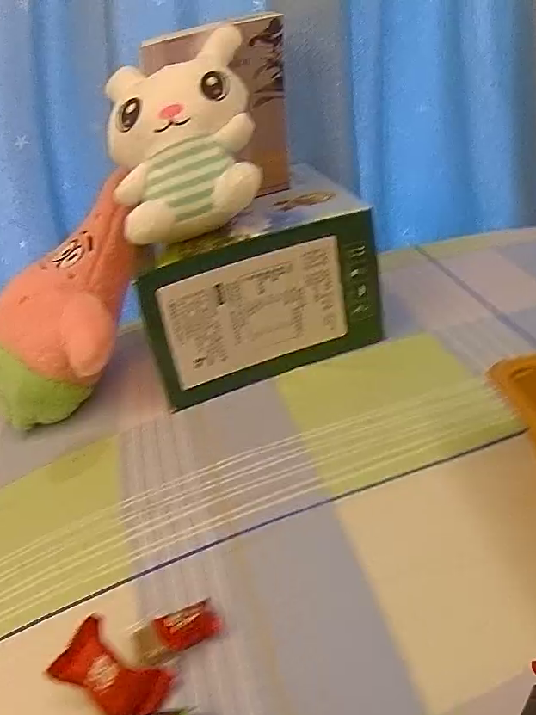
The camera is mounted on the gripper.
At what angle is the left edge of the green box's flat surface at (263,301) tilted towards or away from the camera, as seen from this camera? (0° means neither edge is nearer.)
towards the camera by 10 degrees
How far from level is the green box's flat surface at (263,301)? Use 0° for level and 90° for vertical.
86 degrees
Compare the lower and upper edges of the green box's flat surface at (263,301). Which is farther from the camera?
the lower edge
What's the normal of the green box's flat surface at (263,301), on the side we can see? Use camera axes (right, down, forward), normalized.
(0.18, 0.37, -0.91)
